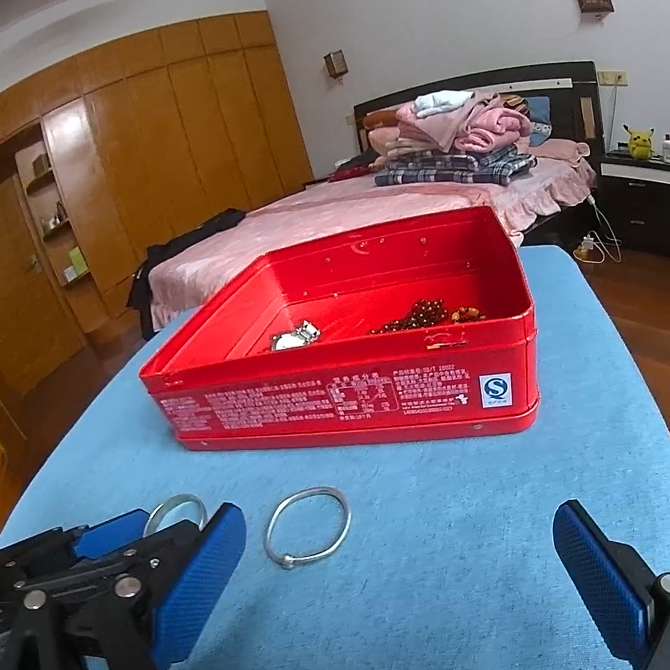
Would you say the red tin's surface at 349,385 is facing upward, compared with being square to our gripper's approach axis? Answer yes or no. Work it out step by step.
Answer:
Normal (right, down, forward): [-0.25, 0.51, -0.82]
Fingers: [0.16, -0.10, 0.98]
Result: No.
